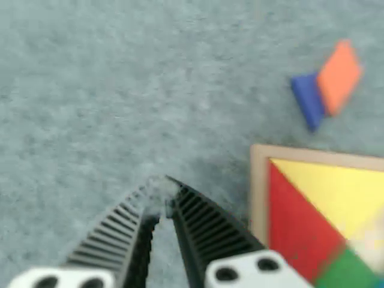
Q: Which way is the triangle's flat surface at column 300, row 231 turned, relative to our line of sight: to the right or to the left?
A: Right.
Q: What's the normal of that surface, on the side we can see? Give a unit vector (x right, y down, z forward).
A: x=0.09, y=-0.29, z=-0.95
